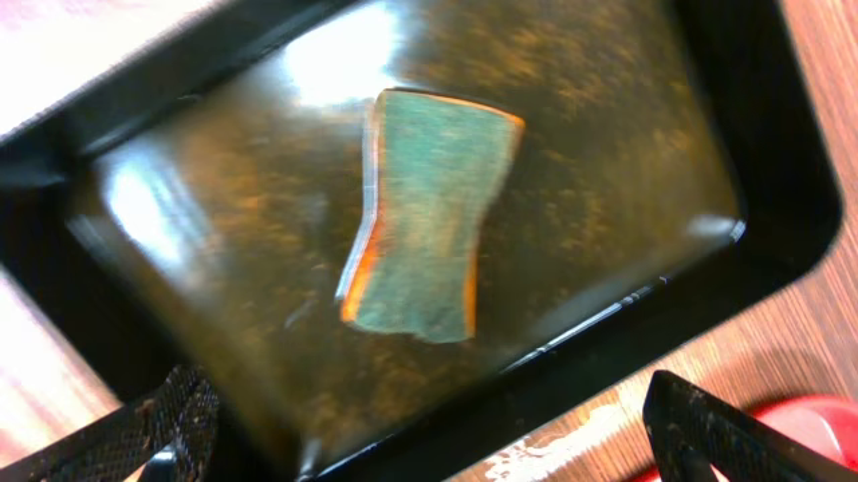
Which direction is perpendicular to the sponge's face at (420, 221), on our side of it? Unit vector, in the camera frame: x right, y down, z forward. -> x=0.09, y=0.21, z=-0.97
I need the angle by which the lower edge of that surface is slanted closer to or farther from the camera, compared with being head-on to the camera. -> 10° farther
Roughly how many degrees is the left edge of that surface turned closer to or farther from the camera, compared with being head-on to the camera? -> 4° closer
